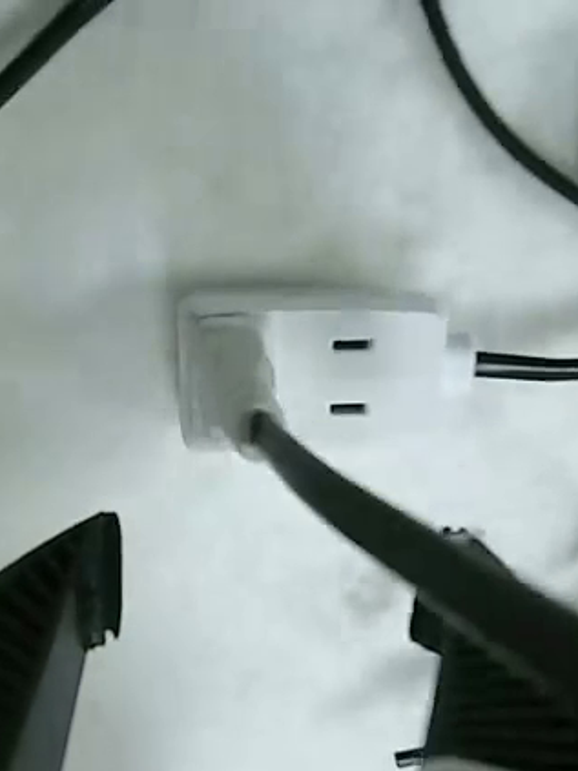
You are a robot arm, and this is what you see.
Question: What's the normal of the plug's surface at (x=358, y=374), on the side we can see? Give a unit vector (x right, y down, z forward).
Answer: x=0.16, y=0.30, z=-0.94

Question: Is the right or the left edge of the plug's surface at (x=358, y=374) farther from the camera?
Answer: The right edge.

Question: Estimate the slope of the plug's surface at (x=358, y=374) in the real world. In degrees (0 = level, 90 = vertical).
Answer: 4 degrees.

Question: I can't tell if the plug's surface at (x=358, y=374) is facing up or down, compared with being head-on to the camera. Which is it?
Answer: Down.

